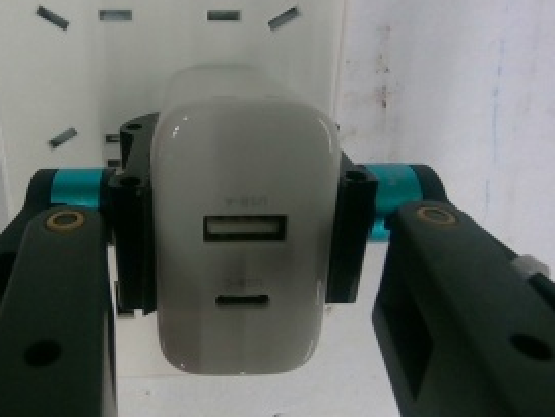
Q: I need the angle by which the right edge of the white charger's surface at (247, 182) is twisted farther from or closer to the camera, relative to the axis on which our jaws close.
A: Farther from the camera by 1°
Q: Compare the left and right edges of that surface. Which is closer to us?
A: The left edge
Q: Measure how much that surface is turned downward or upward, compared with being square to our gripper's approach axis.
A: Downward by 1°
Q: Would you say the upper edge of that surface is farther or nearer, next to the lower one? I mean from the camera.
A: Nearer
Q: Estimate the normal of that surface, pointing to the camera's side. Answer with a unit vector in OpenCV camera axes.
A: x=0.20, y=0.39, z=-0.90
